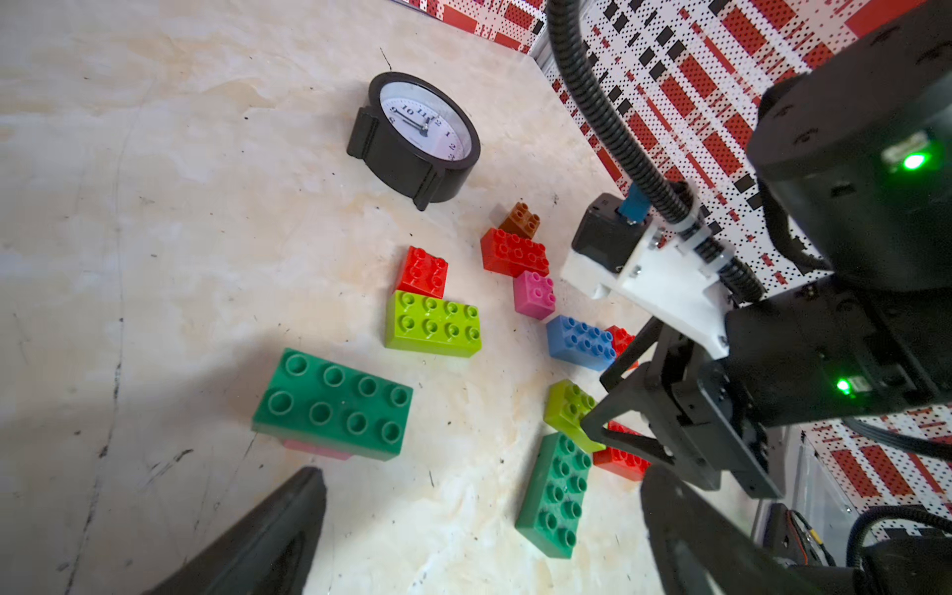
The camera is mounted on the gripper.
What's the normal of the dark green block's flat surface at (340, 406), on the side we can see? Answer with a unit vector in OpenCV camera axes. (0.52, -0.49, -0.70)
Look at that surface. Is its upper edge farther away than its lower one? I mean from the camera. Yep
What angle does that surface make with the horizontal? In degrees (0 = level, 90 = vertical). 2 deg
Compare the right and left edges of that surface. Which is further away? The right edge
